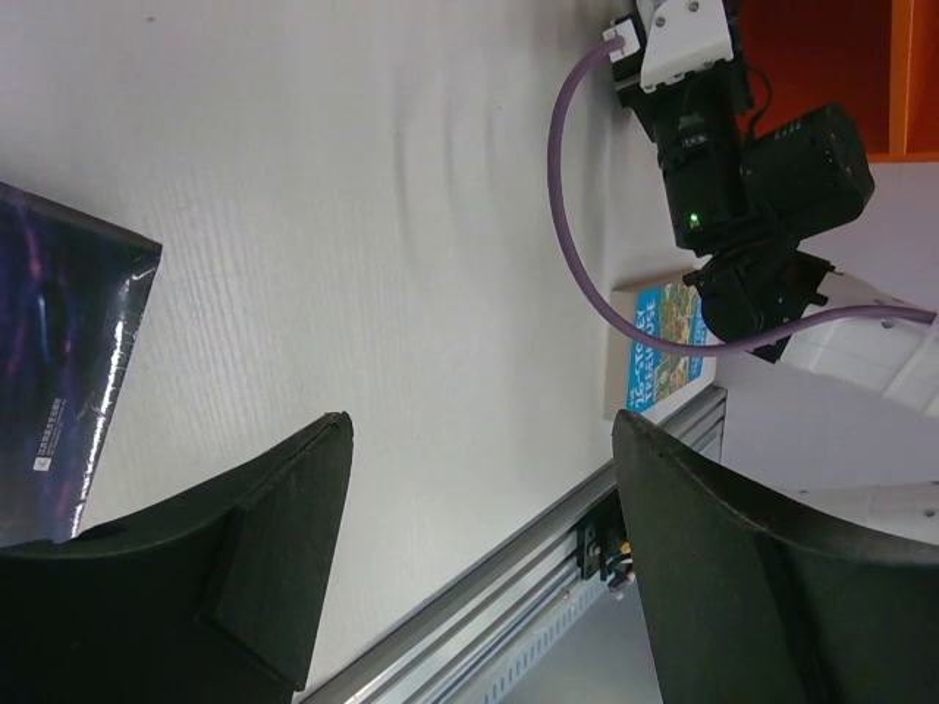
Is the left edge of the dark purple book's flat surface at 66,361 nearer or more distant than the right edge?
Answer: nearer
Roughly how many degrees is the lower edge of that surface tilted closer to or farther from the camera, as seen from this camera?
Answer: 5 degrees farther
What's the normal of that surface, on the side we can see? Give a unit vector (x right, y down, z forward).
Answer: [0.74, 0.07, -0.66]
